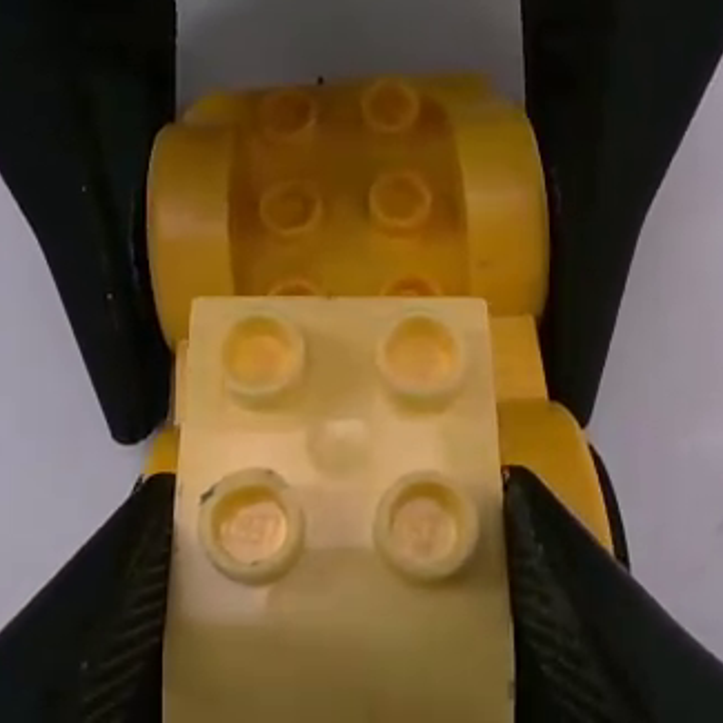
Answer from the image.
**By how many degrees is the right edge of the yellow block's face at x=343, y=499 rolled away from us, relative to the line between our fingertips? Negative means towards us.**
1

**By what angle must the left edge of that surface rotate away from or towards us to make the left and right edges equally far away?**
Turn it away from us by 1°

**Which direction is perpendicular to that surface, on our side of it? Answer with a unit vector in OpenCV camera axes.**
(0.04, -0.27, -0.96)

